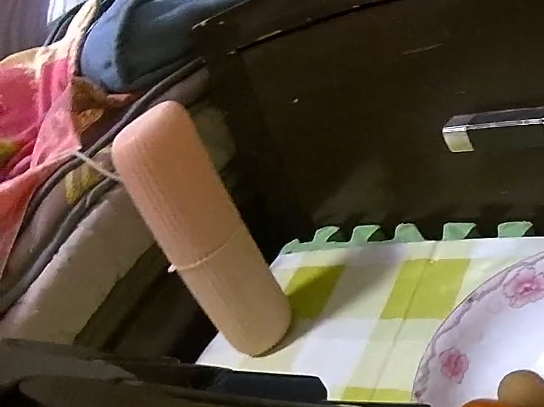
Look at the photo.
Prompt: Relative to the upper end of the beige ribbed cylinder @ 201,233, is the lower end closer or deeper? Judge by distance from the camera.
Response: deeper

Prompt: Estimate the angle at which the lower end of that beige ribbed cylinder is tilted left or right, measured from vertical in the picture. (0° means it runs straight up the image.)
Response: 30 deg right

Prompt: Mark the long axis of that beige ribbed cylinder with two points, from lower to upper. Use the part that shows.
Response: 273,346 and 140,115

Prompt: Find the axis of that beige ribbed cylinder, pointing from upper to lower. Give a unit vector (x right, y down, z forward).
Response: x=0.44, y=0.81, z=0.39

